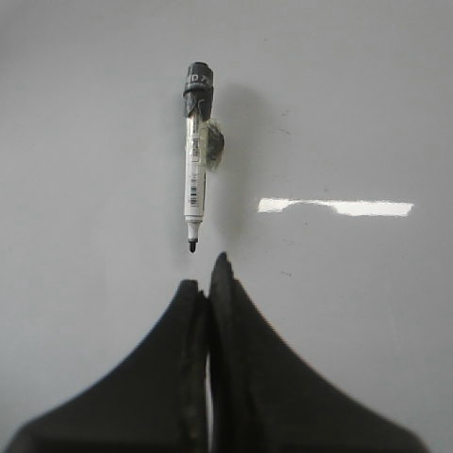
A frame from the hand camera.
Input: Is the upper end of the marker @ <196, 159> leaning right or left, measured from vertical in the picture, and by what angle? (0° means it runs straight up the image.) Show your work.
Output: Ends: upper <199, 62>; lower <193, 252>
Result: Right by 2°.
